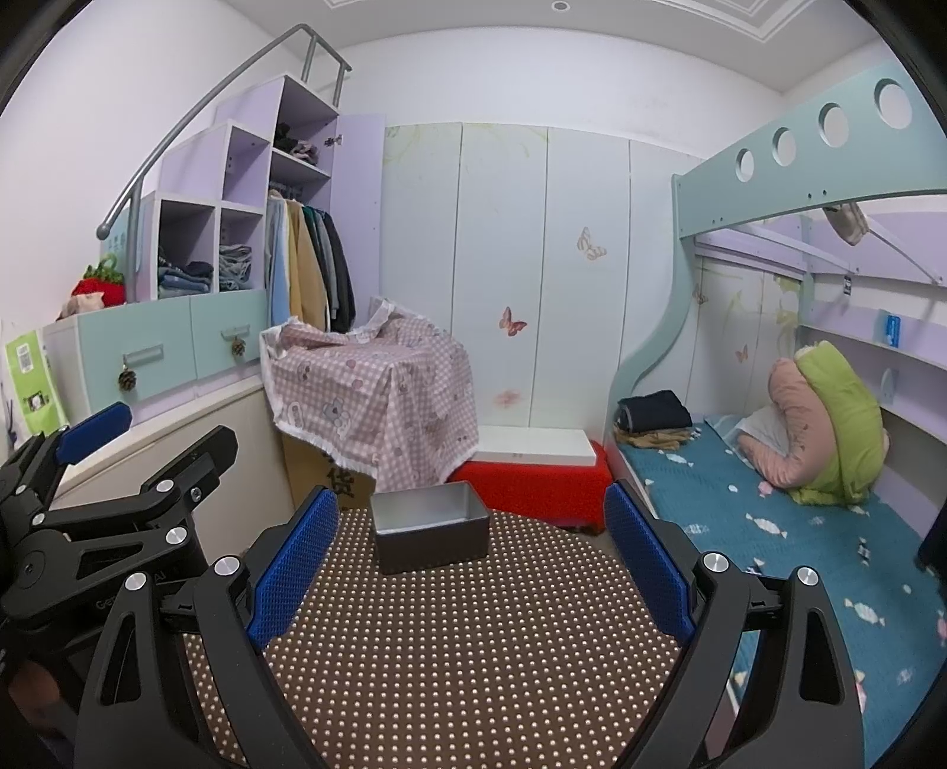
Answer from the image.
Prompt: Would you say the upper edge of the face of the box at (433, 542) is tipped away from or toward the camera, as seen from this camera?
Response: toward

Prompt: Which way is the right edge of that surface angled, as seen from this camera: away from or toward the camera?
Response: away

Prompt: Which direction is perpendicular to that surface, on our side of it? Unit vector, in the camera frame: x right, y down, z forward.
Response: [0.34, 0.23, -0.91]

